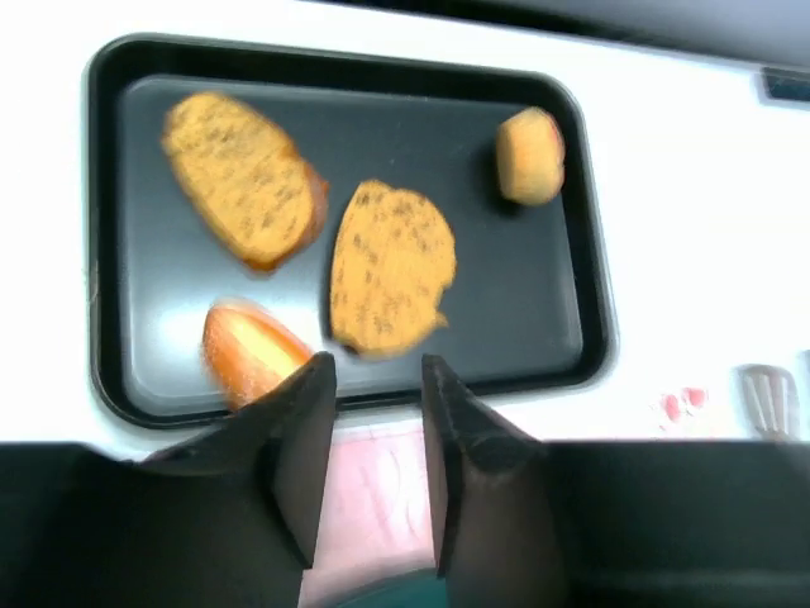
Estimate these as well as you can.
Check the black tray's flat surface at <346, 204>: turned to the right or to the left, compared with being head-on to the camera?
right

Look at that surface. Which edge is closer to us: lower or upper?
lower

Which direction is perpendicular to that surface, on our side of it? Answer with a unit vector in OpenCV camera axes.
x=0.31, y=-0.16, z=-0.94

